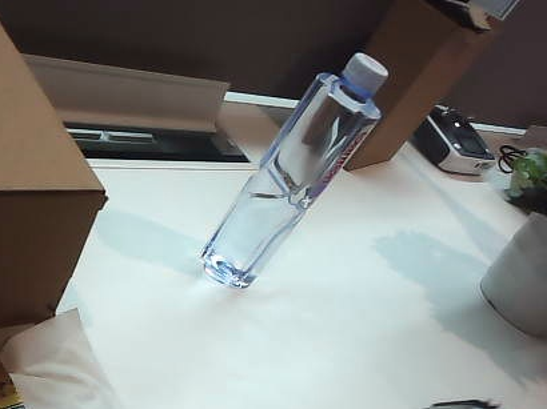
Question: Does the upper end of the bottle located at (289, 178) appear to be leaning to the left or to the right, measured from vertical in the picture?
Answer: right

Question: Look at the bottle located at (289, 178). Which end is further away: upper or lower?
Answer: lower

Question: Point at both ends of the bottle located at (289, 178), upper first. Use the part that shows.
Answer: (374, 59) and (216, 281)

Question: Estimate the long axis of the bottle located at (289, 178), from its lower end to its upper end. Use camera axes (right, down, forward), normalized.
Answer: x=0.52, y=-0.74, z=-0.43

